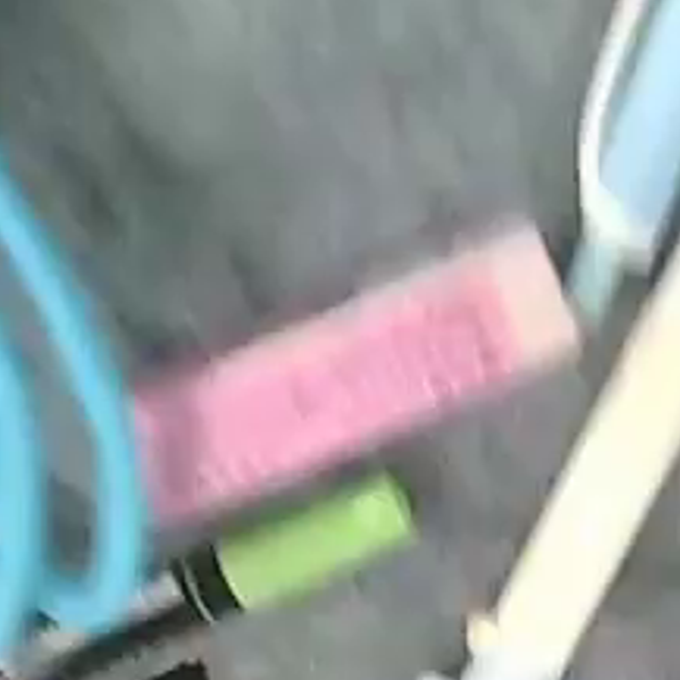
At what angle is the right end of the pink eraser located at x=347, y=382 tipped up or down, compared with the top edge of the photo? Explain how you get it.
Ends: right x=563, y=287; left x=133, y=476
Result: Up by 24 degrees
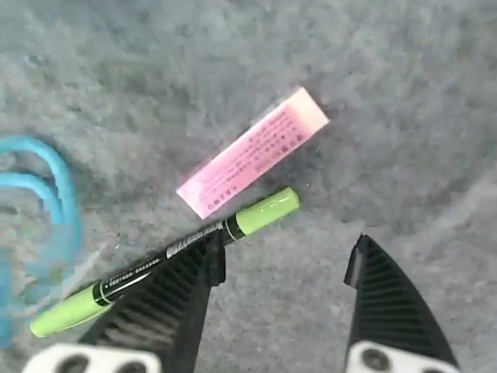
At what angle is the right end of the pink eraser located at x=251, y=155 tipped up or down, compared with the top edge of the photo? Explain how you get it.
Ends: right x=316, y=103; left x=188, y=205
Result: Up by 39 degrees
